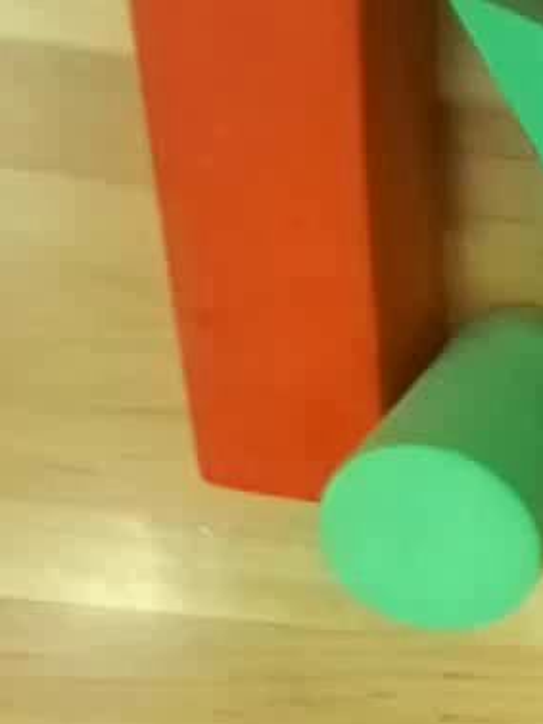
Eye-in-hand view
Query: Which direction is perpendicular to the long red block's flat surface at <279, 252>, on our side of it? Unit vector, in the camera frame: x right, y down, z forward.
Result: (-0.35, 0.44, -0.82)
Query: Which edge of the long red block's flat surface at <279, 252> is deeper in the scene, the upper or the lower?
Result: lower
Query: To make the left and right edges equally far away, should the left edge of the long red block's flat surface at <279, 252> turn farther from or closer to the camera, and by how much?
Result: turn it closer to the camera by 22°
